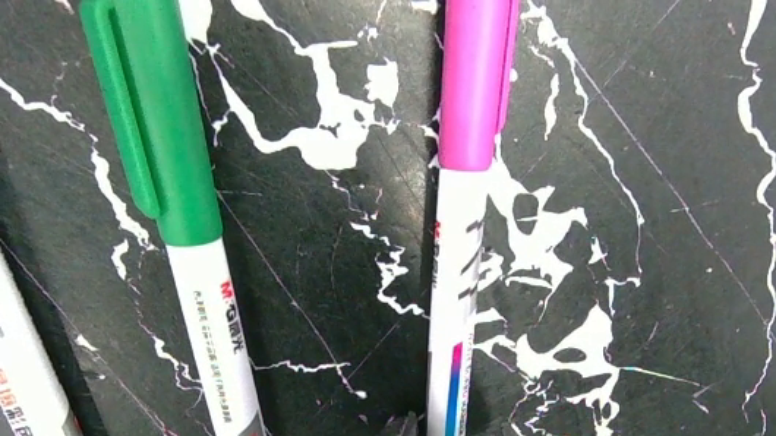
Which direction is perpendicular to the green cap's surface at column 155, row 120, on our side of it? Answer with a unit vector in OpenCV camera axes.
(0.34, 0.26, -0.91)
